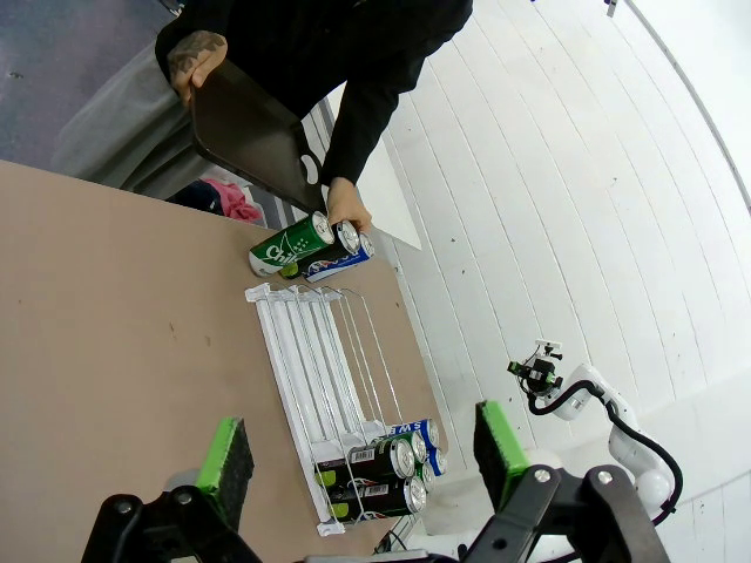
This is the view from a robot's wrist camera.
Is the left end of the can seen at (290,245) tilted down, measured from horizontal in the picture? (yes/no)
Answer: yes
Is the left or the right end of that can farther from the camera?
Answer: the left end
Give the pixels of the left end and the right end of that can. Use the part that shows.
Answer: (251,266) and (329,224)
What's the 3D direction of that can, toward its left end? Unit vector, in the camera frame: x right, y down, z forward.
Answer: [-0.86, 0.38, 0.34]
